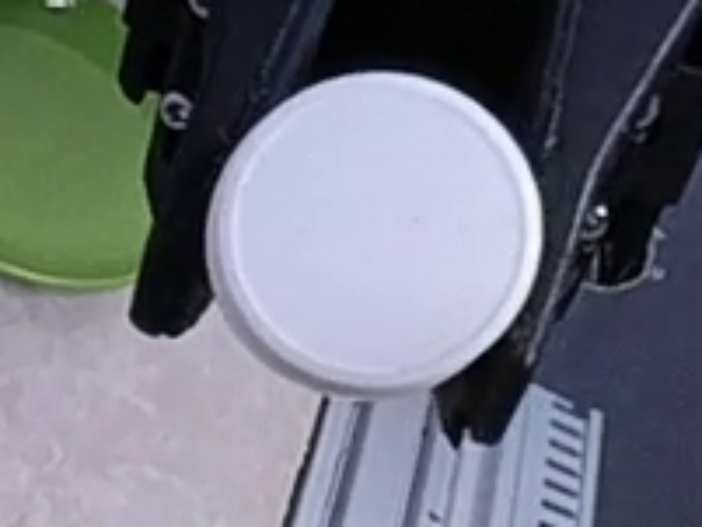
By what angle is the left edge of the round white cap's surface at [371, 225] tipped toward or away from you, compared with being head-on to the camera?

Toward by 2 deg.

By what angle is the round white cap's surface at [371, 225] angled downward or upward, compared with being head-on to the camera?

Up by 4 deg.

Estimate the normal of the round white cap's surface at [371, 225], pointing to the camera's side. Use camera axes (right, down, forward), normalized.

x=0.02, y=-0.04, z=-1.00

